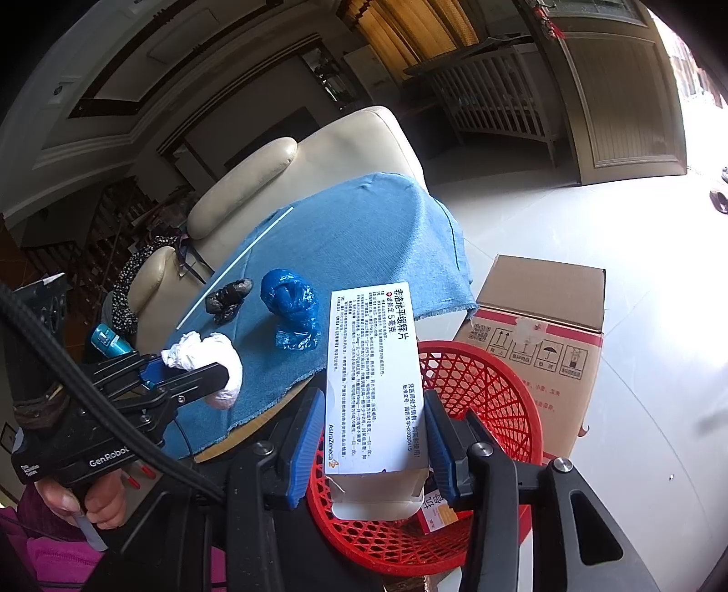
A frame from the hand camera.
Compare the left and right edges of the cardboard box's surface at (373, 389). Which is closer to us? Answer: The right edge
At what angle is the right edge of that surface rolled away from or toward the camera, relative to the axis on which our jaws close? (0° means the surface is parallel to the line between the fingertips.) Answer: 13° toward the camera
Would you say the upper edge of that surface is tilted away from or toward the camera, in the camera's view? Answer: Away from the camera
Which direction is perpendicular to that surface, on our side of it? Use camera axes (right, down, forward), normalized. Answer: [-0.23, -0.65, -0.73]
